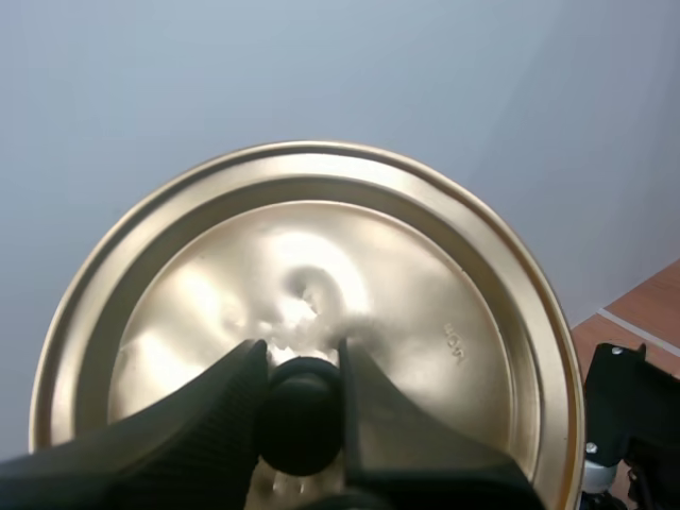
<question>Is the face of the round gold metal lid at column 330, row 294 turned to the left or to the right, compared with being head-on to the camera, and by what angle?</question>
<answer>To the left by 4°.</answer>
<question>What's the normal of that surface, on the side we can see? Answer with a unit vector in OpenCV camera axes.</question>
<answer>x=-0.04, y=-0.12, z=-0.99</answer>
